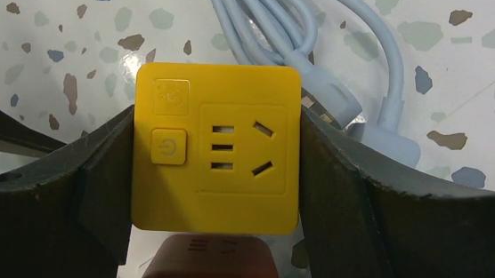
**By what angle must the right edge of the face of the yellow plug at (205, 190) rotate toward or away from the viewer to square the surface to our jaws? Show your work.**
Normal (right, down, forward): (0.06, 0.06, -1.00)
Line between the fingertips: (1.00, -0.01, 0.08)
Result: Turn it 1° away from the viewer

